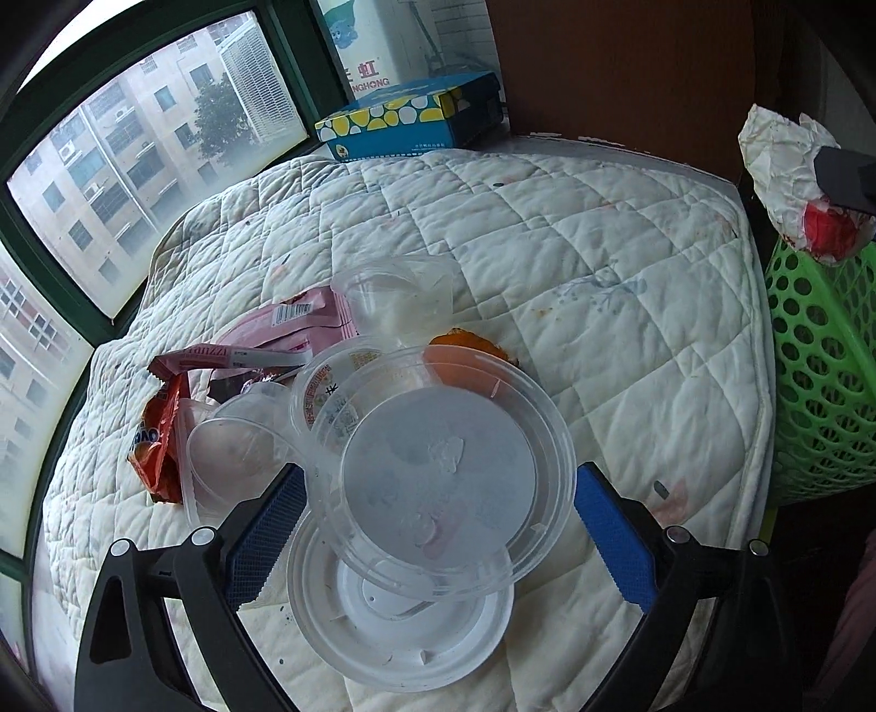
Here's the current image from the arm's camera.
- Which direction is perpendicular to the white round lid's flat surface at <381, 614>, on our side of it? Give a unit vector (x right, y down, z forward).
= x=-0.25, y=-0.55, z=-0.80
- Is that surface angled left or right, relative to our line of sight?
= left
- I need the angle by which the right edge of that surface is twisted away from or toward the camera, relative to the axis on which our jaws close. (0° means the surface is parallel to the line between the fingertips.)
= toward by 15 degrees
